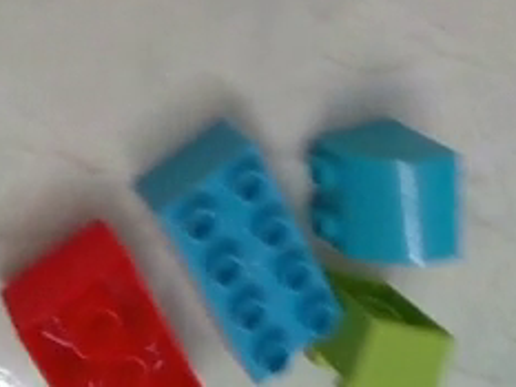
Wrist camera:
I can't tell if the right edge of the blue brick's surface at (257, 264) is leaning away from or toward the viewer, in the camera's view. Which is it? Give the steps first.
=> Normal (right, down, forward): (0.50, 0.36, -0.79)
Result: away
